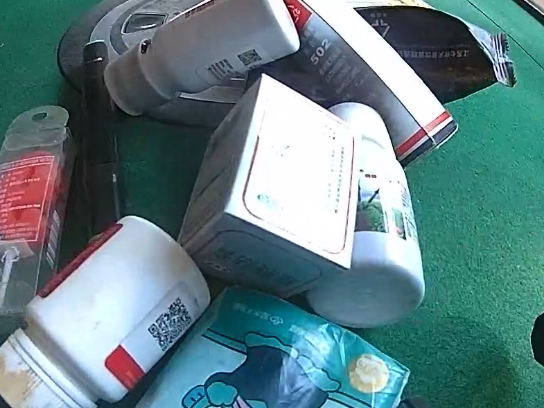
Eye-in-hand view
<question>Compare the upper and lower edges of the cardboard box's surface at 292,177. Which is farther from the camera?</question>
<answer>Upper.</answer>
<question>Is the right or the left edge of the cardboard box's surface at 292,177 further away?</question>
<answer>Right.</answer>
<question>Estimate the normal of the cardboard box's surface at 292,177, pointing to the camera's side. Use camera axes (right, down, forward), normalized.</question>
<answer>[0.47, -0.38, -0.80]</answer>
